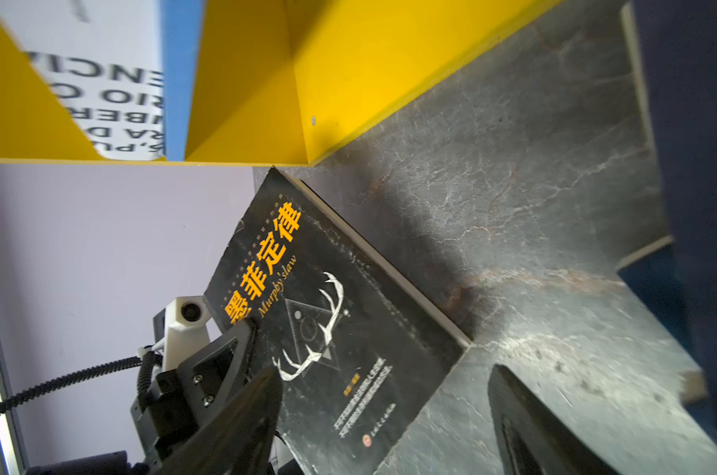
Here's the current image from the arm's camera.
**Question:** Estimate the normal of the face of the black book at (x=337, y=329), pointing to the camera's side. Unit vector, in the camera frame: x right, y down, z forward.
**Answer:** x=-0.56, y=-0.04, z=-0.83

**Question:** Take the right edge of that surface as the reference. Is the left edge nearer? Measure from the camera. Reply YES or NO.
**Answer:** NO

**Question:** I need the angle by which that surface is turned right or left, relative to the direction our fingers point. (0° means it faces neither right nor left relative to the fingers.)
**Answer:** left by 33°

